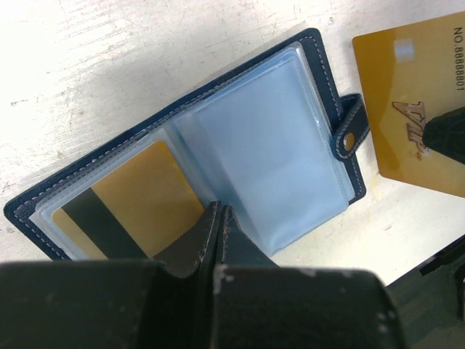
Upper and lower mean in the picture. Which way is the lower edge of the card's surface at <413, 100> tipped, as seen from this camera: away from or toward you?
away
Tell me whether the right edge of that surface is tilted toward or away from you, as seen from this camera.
toward
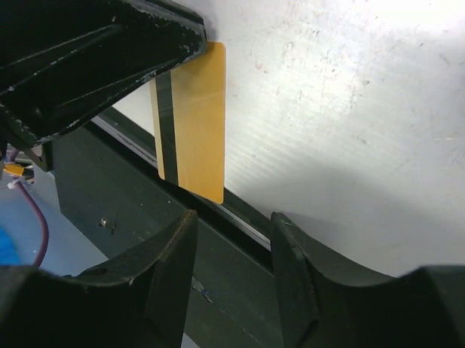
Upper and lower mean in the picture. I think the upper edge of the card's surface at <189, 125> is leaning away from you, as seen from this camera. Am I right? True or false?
false
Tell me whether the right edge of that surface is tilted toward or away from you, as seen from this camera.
toward
